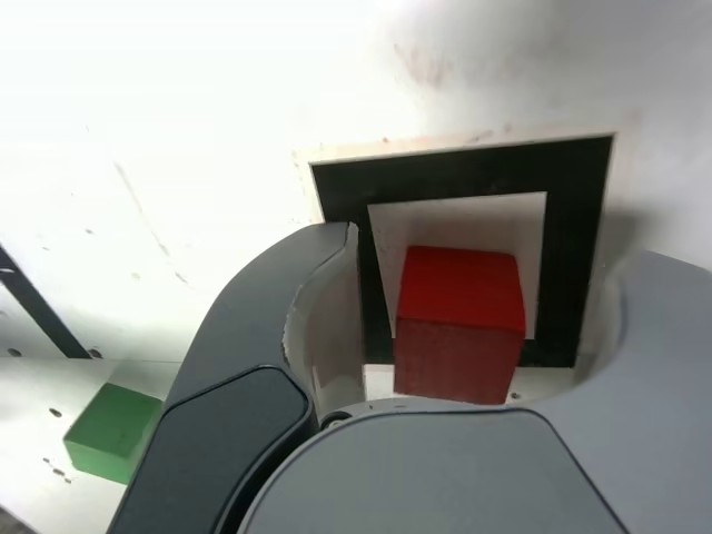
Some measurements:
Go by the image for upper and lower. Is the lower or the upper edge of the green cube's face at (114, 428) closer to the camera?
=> lower
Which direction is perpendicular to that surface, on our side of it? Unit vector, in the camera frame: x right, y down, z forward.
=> (0.24, -0.73, -0.64)
